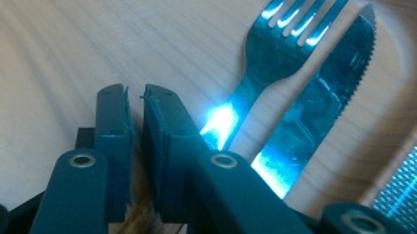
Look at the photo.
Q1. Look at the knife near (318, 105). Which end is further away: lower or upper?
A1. Upper.

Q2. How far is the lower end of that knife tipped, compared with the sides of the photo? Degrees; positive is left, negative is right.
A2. 33

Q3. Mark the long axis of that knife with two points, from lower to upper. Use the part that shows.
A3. (264, 187) and (381, 7)

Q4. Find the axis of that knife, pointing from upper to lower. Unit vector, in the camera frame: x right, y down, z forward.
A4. [-0.54, 0.76, -0.37]

